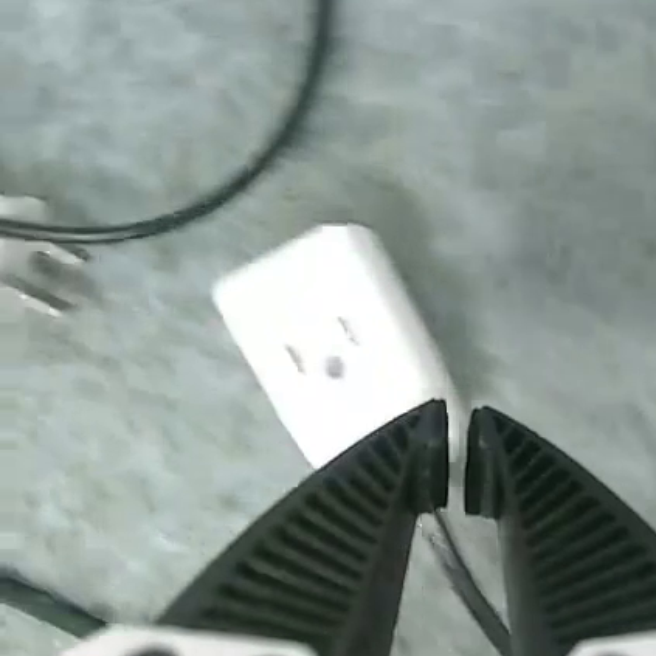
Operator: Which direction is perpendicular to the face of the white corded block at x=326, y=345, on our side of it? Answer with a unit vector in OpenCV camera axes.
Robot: (-0.26, 0.18, -0.95)
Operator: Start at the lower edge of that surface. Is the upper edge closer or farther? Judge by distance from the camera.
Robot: Closer
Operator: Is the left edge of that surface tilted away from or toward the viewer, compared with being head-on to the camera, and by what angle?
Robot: Away from the viewer by 16°
